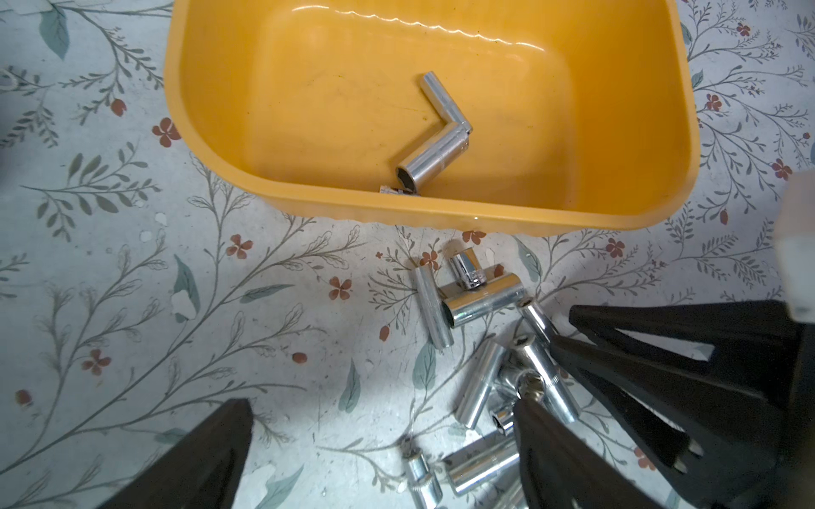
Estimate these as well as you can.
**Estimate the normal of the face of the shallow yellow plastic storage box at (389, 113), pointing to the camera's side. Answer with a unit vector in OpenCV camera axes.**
(0.17, -0.13, -0.98)

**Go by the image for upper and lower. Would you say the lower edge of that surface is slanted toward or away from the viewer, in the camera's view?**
toward the viewer

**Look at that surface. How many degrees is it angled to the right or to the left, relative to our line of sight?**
8° to the right

